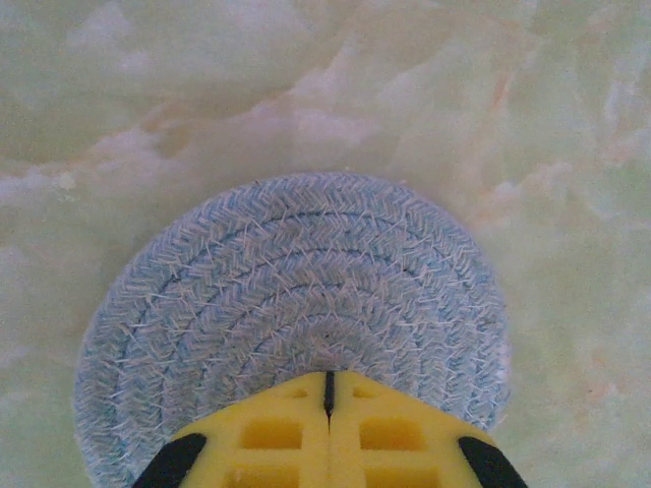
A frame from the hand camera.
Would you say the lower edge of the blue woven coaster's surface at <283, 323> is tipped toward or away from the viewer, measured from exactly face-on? Away.
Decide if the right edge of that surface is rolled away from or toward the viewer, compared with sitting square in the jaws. Away.
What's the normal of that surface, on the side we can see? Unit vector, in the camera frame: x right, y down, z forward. x=0.19, y=0.24, z=-0.95
